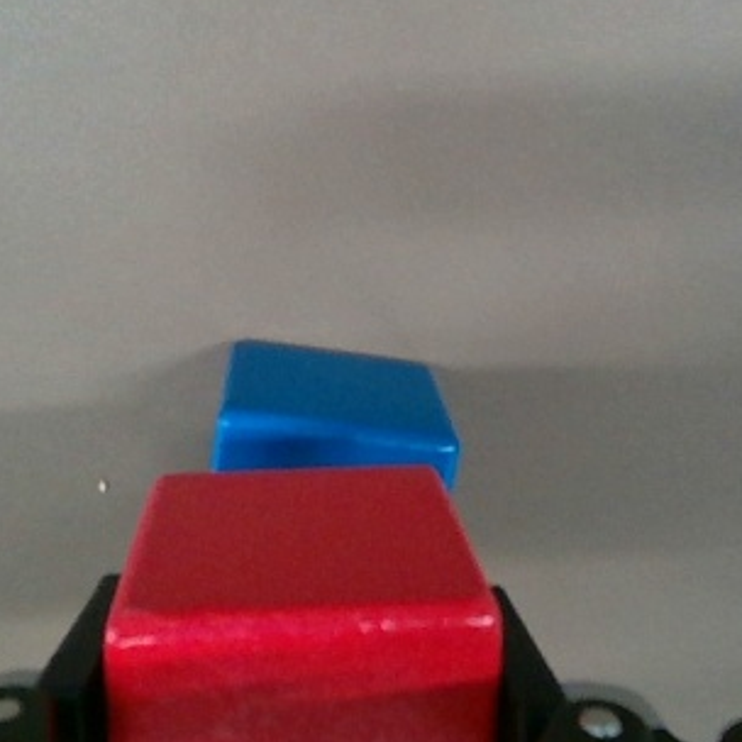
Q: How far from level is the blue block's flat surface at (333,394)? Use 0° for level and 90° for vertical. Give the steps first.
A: Normal (right, down, forward): x=0.16, y=-0.91, z=-0.37
Up: x=0.06, y=0.34, z=-0.94
Result: 87 degrees
